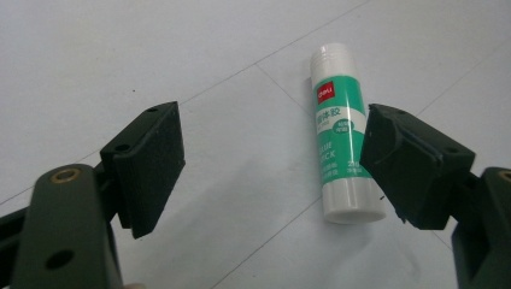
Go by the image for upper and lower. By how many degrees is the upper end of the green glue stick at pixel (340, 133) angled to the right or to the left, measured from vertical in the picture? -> 7 deg left
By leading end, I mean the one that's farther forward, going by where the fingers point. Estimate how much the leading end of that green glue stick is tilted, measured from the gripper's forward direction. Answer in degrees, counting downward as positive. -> -44
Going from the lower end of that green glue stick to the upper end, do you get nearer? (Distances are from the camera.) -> No
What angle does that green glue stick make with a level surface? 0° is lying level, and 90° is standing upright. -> 0 deg
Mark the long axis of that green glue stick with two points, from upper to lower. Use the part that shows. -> (329, 44) and (351, 223)
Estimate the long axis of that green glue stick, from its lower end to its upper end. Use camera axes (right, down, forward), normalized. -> [0.05, -0.88, 0.47]
